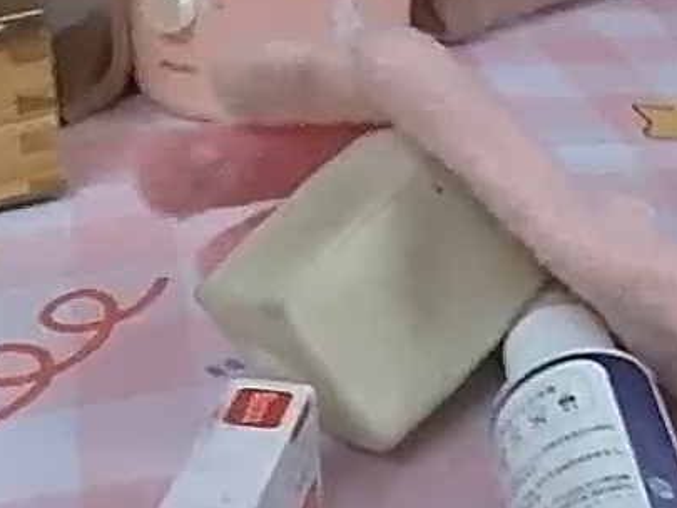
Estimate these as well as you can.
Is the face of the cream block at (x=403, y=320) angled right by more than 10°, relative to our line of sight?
Yes
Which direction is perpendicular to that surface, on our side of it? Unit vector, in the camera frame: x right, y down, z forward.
[0.40, 0.06, -0.91]
